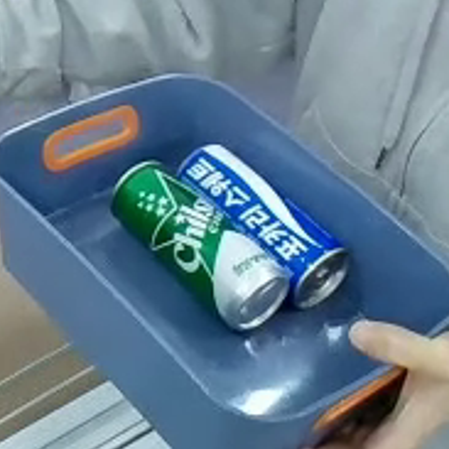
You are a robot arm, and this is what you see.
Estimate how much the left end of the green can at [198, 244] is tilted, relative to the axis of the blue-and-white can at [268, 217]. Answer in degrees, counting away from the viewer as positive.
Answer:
2
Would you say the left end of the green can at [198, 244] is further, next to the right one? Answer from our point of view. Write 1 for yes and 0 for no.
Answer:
1
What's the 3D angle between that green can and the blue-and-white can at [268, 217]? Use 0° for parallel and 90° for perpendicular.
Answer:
4 deg
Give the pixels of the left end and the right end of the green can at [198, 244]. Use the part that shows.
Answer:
[122, 177] and [273, 313]
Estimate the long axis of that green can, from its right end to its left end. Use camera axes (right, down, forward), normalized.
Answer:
(-0.65, -0.58, 0.50)
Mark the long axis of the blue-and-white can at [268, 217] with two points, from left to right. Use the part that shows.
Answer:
[196, 149] and [337, 288]
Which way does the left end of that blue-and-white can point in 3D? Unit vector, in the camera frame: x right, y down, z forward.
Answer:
(-0.61, -0.64, 0.47)
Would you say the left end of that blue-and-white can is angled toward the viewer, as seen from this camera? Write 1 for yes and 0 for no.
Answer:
0
